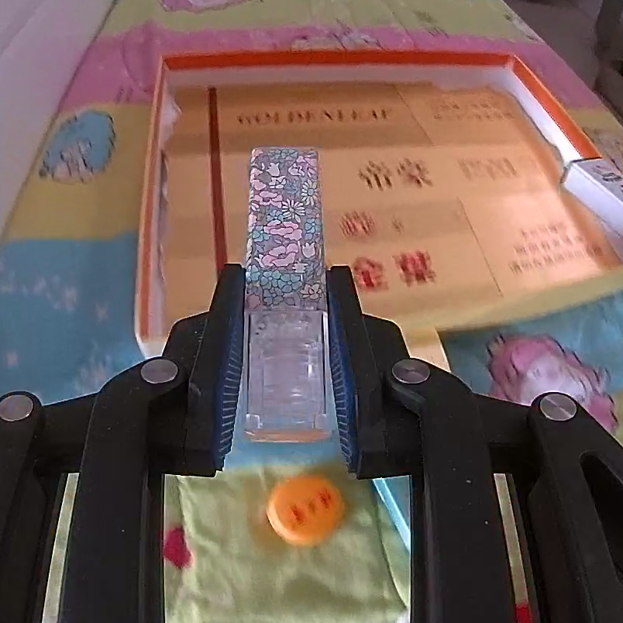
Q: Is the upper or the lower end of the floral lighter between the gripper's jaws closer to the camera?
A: the lower end
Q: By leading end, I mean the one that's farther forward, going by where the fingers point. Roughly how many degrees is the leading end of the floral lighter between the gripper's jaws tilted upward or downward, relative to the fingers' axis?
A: 38° upward
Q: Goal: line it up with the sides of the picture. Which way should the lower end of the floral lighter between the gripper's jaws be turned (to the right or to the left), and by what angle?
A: 0°
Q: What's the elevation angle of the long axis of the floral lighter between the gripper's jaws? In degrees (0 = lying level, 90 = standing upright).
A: 12°
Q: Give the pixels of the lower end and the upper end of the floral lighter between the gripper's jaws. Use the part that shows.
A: (286, 441) and (286, 147)
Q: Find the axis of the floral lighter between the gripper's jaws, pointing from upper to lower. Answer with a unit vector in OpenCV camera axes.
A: [0.02, 0.95, -0.31]
